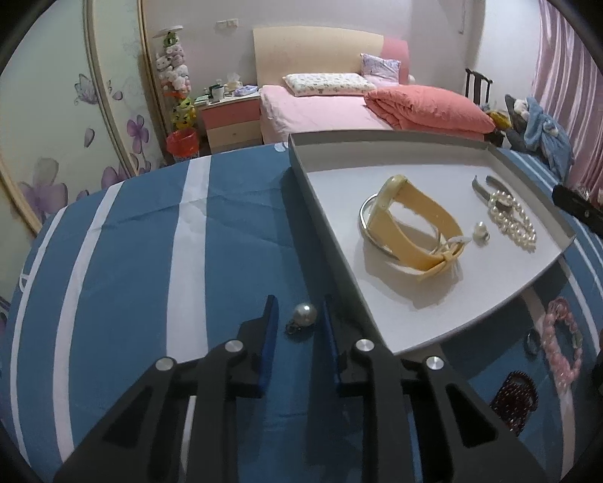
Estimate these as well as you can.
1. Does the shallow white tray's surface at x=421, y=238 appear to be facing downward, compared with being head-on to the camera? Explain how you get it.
Normal (right, down, forward): x=0.00, y=-0.64, z=-0.76
Result: no
